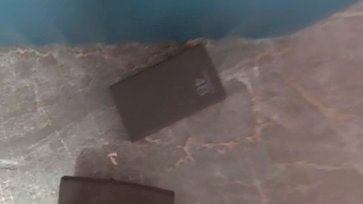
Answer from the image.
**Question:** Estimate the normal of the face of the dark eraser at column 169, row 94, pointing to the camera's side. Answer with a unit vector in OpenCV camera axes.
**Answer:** x=0.21, y=-0.12, z=-0.97

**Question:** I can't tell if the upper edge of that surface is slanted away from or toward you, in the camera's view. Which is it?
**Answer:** Away from me

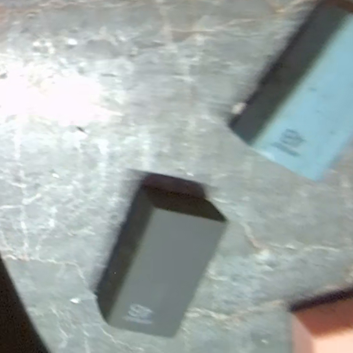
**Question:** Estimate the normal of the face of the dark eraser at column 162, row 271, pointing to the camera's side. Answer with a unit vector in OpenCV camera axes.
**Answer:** x=0.45, y=0.58, z=-0.68

